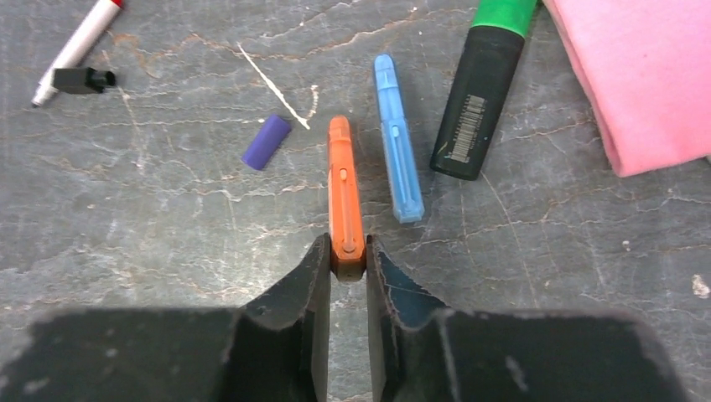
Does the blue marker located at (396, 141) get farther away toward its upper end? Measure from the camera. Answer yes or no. yes
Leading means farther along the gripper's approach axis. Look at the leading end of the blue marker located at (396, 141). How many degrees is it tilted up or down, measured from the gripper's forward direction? up by 26 degrees
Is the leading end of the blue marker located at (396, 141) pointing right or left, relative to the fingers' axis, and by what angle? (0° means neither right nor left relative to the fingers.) left by 9 degrees
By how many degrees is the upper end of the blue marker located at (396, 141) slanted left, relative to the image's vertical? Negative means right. 10
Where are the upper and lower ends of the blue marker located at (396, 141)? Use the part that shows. (381, 54) and (410, 222)
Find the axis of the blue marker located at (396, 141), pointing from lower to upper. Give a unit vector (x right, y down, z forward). [-0.13, -0.97, 0.22]
